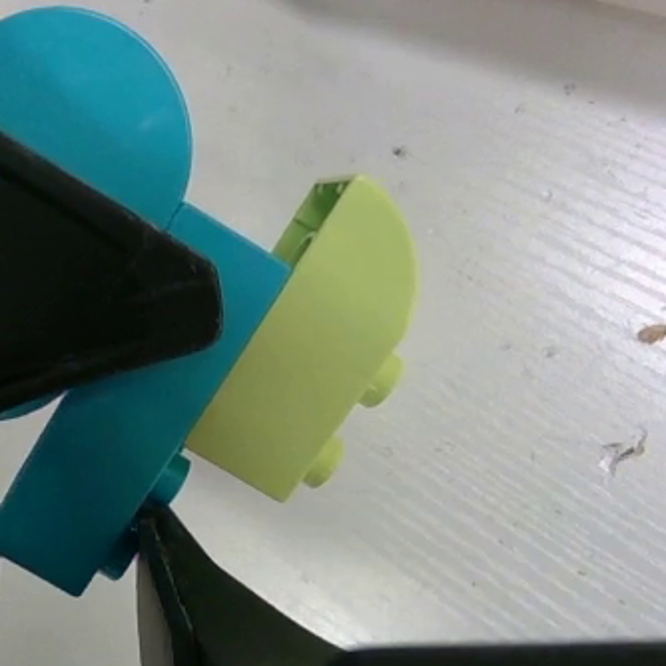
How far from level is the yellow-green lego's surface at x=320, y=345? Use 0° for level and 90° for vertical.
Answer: 24 deg
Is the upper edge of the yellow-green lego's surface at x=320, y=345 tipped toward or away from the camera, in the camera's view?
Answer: toward
